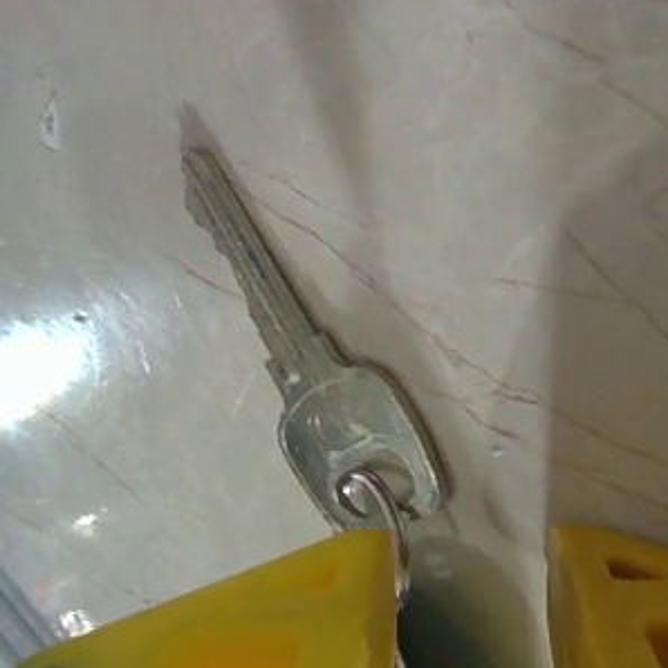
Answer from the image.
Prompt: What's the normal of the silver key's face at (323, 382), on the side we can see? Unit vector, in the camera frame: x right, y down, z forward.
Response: x=-0.71, y=0.30, z=-0.64

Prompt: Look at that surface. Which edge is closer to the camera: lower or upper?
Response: the upper edge

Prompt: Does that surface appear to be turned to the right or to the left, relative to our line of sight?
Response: to the left

